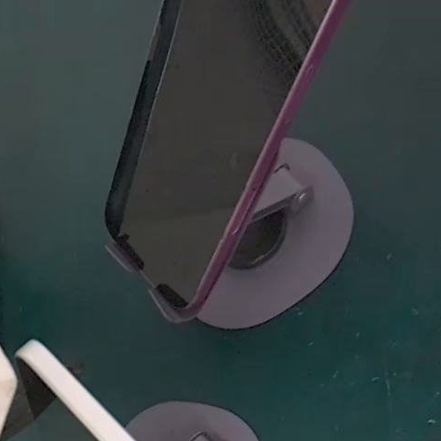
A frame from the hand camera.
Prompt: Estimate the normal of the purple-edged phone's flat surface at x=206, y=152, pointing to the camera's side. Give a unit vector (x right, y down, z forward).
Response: [-0.69, 0.16, -0.71]

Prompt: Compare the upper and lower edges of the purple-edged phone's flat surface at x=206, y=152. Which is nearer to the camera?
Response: the upper edge

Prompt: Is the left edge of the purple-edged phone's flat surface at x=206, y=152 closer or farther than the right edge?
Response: farther

